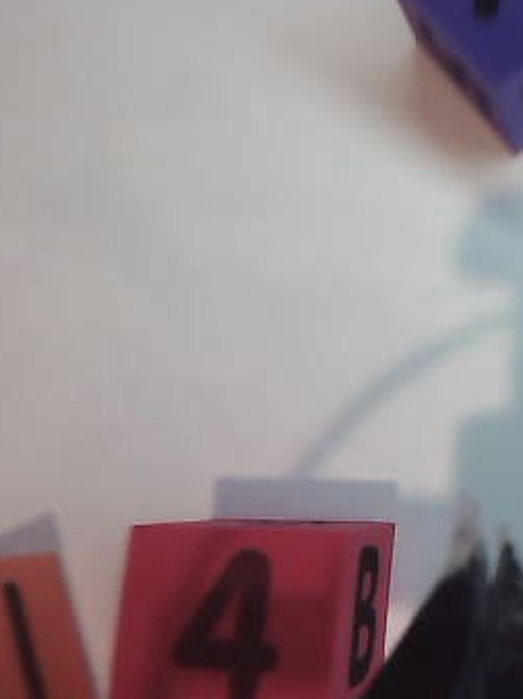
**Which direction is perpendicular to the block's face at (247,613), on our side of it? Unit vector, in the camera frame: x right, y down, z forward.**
(-0.35, -0.09, -0.93)

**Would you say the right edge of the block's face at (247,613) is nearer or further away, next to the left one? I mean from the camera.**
nearer

